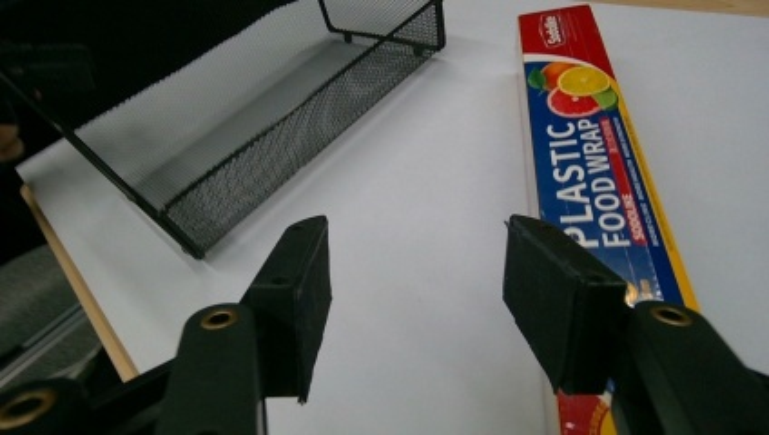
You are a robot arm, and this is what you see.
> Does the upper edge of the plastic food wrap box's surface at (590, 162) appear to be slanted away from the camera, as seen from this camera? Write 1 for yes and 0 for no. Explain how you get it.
Normal (right, down, forward): (-0.25, -0.63, -0.73)
Result: 1
